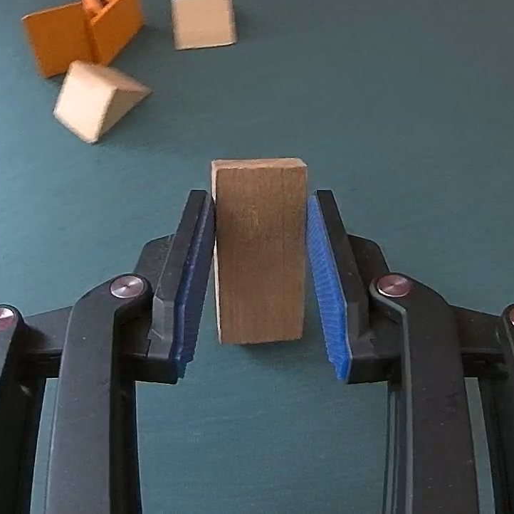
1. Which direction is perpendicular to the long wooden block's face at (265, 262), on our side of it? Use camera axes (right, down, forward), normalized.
[0.14, 0.38, -0.92]
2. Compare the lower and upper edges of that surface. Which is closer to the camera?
the upper edge
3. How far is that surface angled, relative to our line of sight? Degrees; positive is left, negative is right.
-10
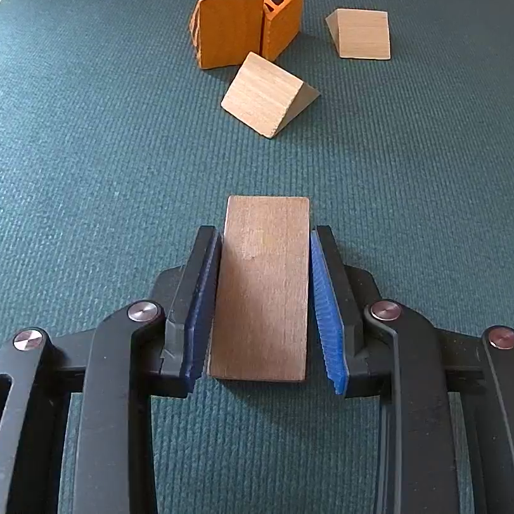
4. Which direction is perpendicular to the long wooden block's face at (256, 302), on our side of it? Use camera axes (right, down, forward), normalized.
[-0.01, -0.30, -0.95]
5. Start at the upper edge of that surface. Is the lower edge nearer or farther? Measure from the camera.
nearer
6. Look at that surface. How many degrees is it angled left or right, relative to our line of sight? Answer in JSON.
{"direction": "left", "degrees": 1}
